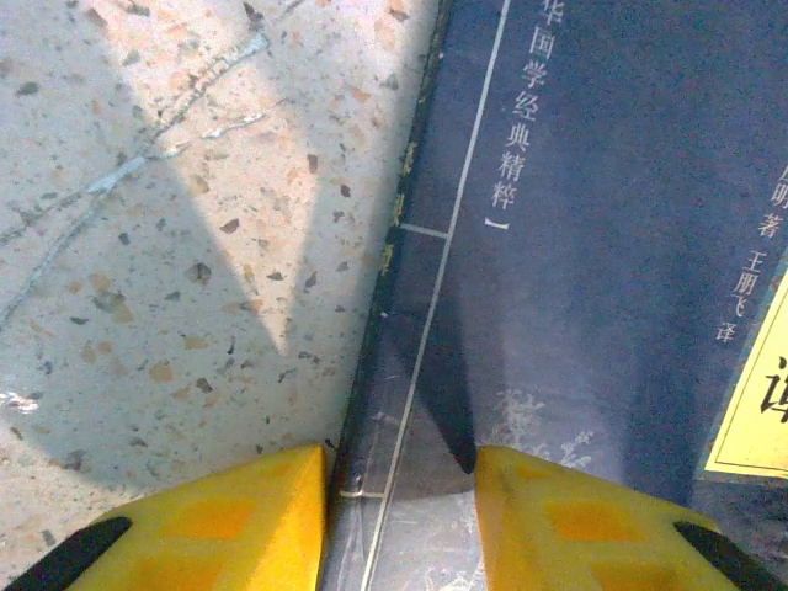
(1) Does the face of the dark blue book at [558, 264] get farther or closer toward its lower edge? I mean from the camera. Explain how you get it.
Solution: Normal (right, down, forward): x=0.25, y=0.24, z=-0.94
Result: Farther
